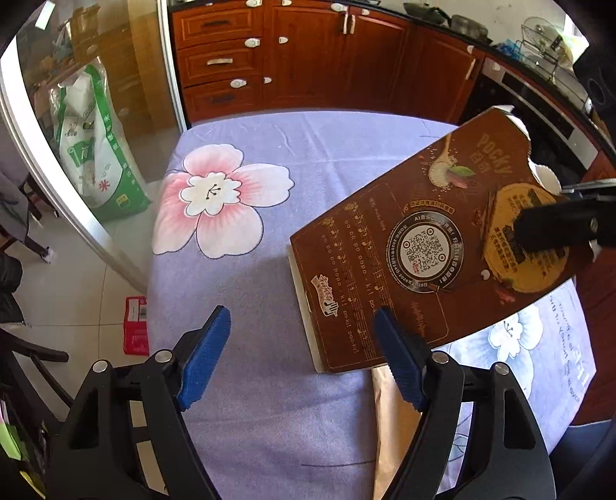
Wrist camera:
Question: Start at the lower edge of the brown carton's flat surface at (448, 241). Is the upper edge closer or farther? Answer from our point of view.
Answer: farther

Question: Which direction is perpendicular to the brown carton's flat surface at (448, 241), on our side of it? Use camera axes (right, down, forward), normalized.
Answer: (-0.64, -0.17, -0.75)

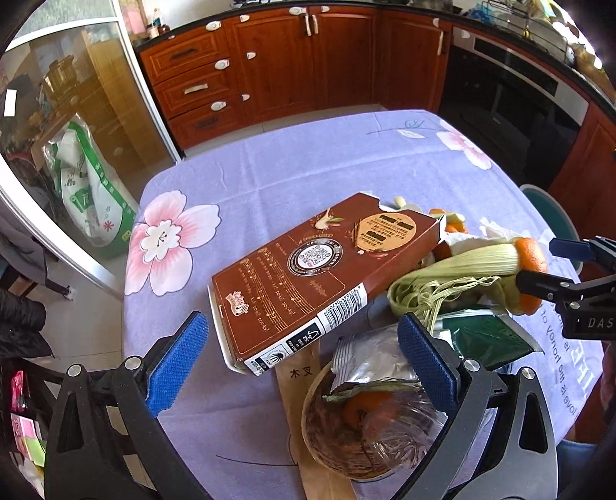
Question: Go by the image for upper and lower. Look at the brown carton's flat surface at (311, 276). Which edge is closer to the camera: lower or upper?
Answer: lower

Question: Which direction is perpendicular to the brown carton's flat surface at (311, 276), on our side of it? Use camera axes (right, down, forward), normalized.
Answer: (-0.32, -0.72, -0.62)

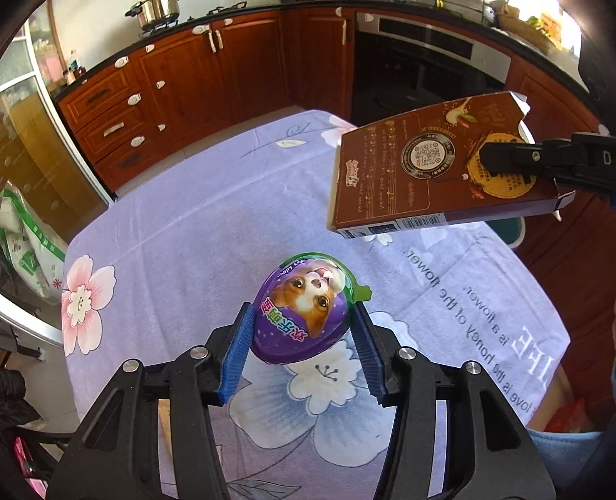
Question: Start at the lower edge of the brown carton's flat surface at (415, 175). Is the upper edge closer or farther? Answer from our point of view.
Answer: farther

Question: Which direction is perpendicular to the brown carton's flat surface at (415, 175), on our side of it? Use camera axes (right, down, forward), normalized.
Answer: (-0.66, -0.27, -0.70)

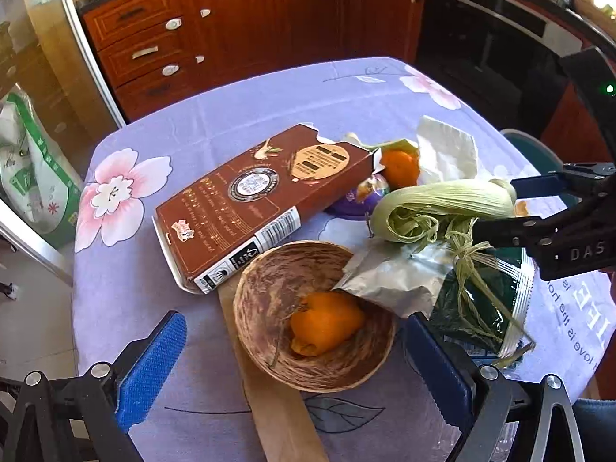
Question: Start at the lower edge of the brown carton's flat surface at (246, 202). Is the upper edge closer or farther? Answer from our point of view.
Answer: farther

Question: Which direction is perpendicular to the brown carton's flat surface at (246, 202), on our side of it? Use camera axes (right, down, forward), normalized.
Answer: (-0.18, -0.64, -0.75)

